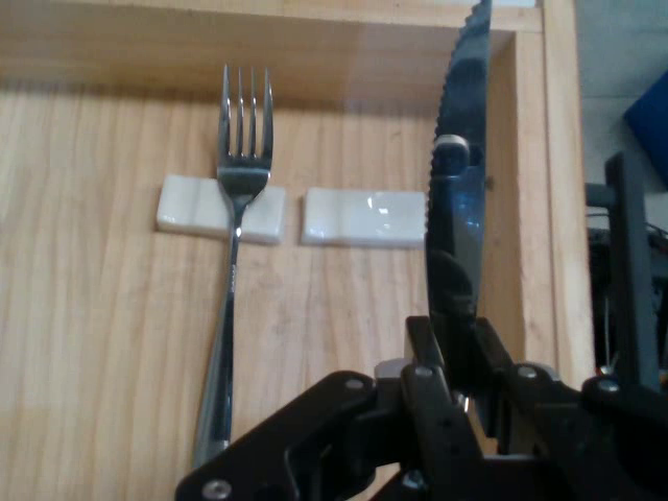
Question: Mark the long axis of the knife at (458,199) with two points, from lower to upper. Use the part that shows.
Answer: (447,386) and (471,0)

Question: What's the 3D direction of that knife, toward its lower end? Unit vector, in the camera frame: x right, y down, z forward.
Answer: (-0.06, 1.00, -0.03)

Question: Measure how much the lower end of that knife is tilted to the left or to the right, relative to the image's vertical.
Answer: left by 3 deg

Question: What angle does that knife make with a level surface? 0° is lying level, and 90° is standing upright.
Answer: 13 deg

